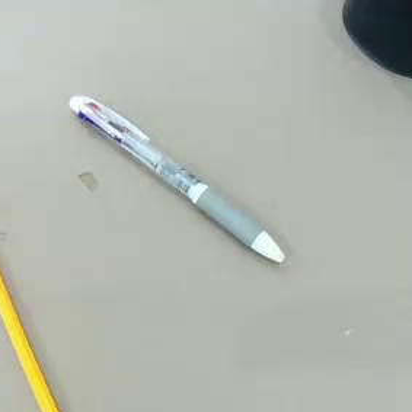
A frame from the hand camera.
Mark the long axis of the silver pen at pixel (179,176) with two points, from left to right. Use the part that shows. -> (71,97) and (281,261)
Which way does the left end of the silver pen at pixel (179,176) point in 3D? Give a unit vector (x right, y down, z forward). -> x=-0.75, y=-0.61, z=0.27
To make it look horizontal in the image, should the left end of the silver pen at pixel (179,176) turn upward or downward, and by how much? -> turn it 38 degrees downward
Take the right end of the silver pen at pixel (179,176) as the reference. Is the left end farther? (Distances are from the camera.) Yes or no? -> yes
